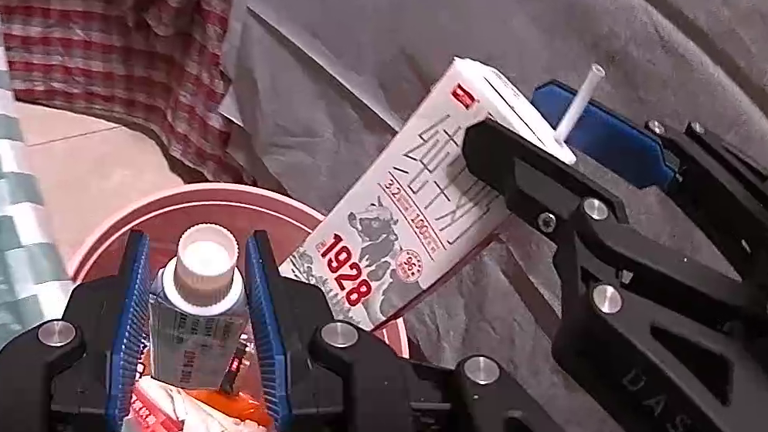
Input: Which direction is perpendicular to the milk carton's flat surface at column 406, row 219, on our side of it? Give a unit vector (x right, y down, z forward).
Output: [-0.52, 0.22, -0.83]
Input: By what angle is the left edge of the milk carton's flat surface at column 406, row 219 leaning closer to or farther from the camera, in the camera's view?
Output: 30 degrees farther
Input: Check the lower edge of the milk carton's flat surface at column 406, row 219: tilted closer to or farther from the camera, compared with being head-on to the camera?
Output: farther
